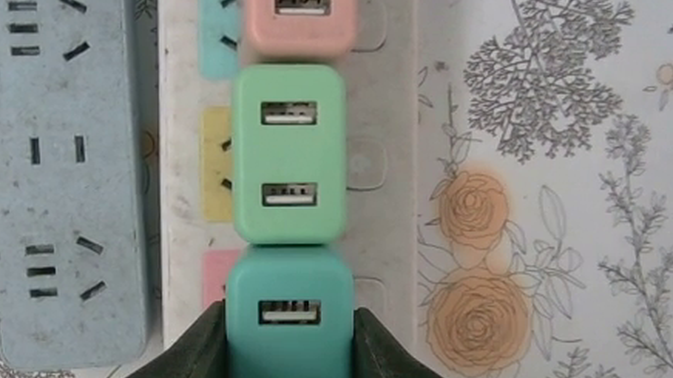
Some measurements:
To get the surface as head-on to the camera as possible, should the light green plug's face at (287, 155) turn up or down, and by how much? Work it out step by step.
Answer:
Normal (right, down, forward): x=0.24, y=-0.01, z=-0.97
Result: Turn it down by 4°.
